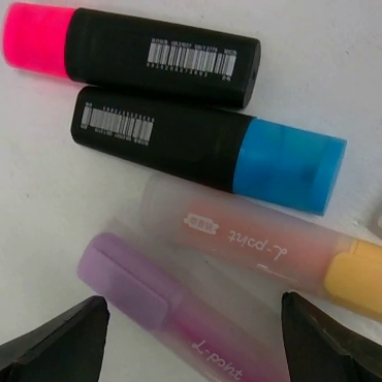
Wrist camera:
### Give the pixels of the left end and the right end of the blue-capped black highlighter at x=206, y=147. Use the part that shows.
x=73, y=112 and x=335, y=181

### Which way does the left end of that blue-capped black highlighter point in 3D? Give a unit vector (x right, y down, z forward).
[-0.88, -0.27, 0.40]

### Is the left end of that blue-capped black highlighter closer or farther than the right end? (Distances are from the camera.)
Farther.

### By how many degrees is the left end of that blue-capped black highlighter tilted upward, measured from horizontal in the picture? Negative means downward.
15

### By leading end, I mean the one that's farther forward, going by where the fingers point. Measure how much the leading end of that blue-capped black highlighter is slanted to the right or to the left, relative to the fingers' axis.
Left by 63°.

